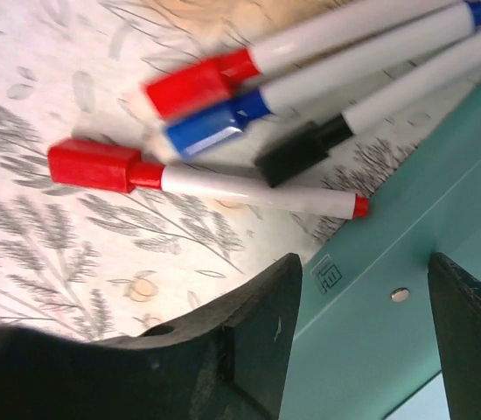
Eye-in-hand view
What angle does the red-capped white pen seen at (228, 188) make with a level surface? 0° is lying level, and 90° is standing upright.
2°.

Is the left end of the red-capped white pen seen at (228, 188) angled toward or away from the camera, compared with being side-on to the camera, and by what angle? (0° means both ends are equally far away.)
10° away.

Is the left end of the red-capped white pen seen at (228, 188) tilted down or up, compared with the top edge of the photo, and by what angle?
9° up.

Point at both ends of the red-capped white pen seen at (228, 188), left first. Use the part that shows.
(47, 159) and (367, 211)

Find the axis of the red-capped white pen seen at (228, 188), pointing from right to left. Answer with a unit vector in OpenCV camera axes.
x=-0.98, y=-0.15, z=0.12

